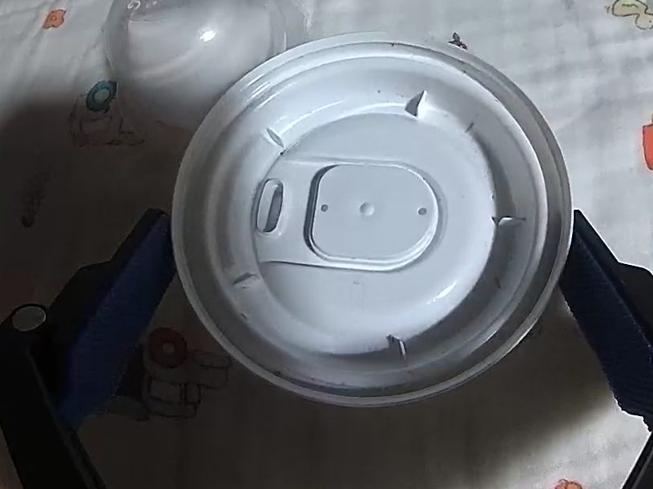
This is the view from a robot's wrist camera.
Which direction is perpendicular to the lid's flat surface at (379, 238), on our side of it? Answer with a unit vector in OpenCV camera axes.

[-0.14, -0.25, -0.96]

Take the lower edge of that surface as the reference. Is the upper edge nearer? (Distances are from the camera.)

No.

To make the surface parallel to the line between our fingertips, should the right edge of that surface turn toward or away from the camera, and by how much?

Turn it away from the camera by 5°.

